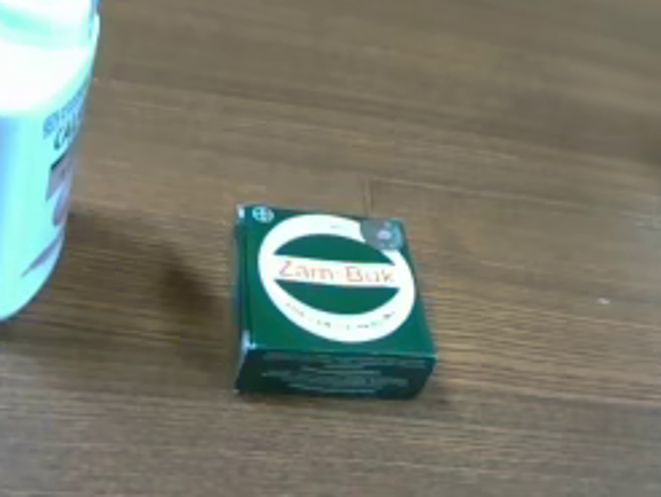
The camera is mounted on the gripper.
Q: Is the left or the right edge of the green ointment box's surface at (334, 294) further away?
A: right
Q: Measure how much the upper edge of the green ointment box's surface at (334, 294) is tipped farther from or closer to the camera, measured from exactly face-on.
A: 34° farther
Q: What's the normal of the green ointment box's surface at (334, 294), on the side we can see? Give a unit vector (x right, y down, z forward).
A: x=0.22, y=-0.59, z=-0.78
